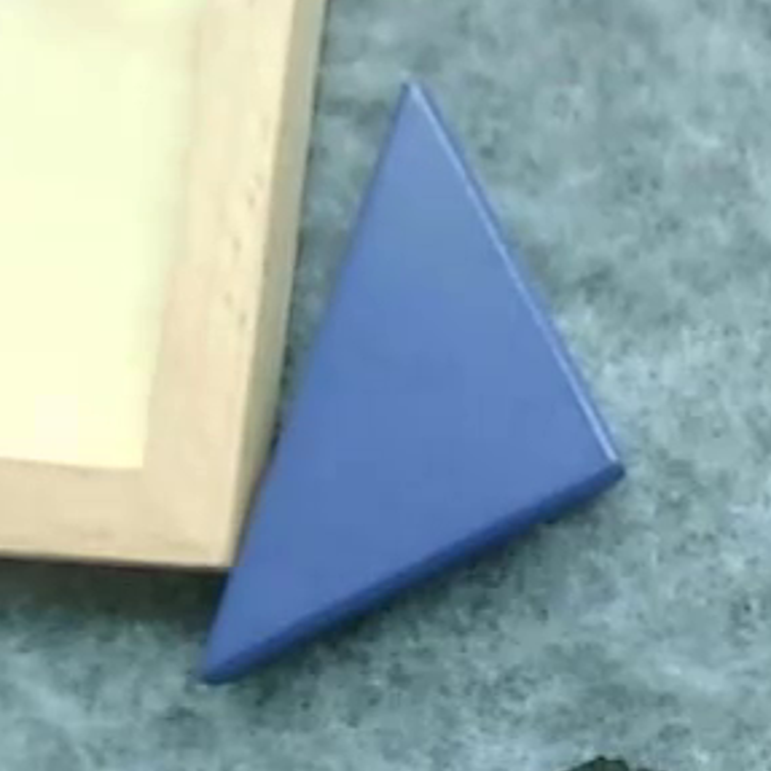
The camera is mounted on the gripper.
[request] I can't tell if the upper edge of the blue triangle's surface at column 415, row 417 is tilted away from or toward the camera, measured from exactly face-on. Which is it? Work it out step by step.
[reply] Normal (right, down, forward): x=-0.25, y=-0.25, z=-0.93
Result: Away from the camera
